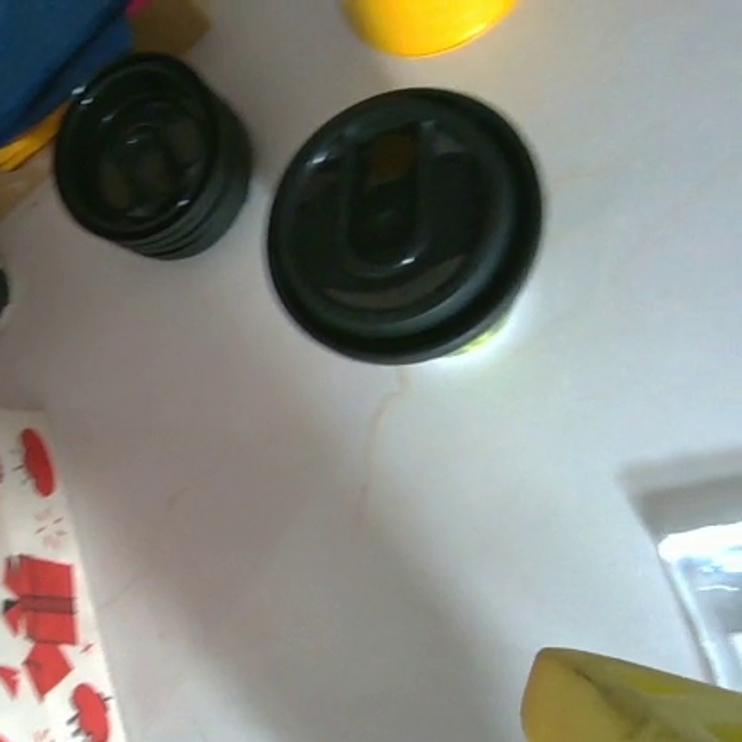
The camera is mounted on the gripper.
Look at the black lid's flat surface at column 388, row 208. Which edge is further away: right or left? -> the left edge
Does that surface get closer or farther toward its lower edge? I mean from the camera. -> closer
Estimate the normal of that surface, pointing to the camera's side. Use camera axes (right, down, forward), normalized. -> x=-0.23, y=-0.12, z=-0.96
